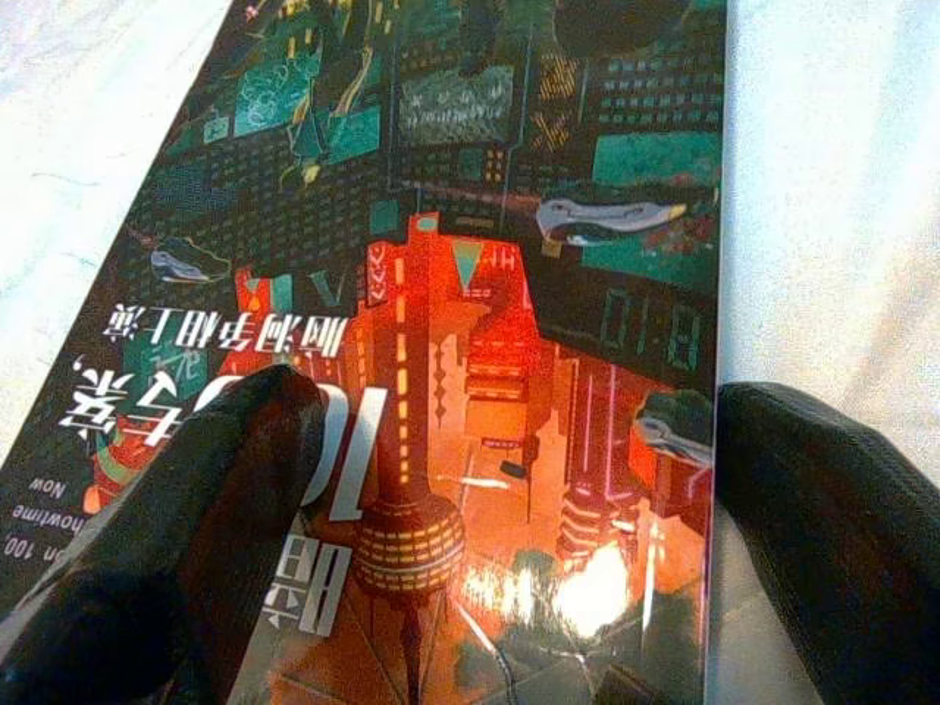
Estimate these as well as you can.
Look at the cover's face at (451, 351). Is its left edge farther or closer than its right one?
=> Farther.
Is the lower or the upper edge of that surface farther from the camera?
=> Upper.
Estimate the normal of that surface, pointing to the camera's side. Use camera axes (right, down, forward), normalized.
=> (-0.31, -0.38, -0.88)
